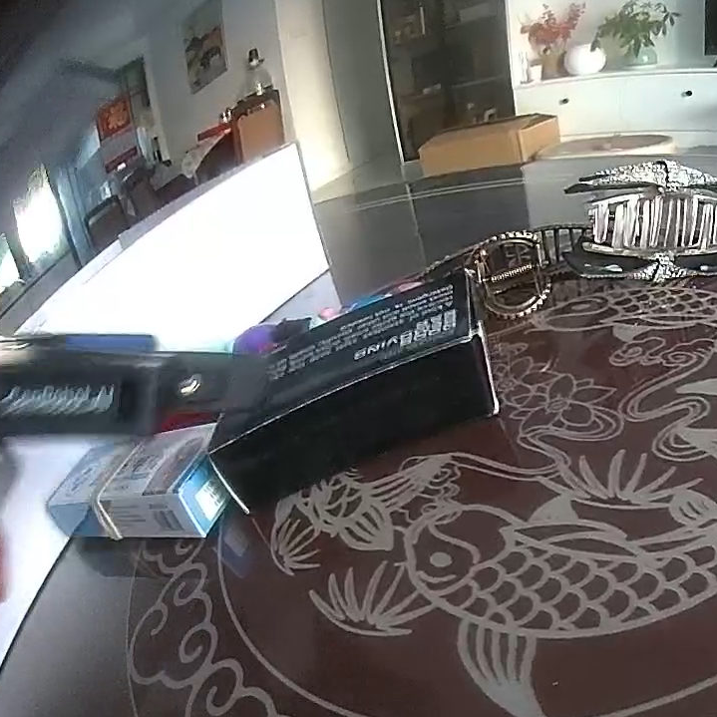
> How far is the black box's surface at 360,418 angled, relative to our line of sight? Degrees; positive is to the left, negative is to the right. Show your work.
Normal (right, down, forward): x=-0.06, y=0.48, z=-0.87
Result: 2
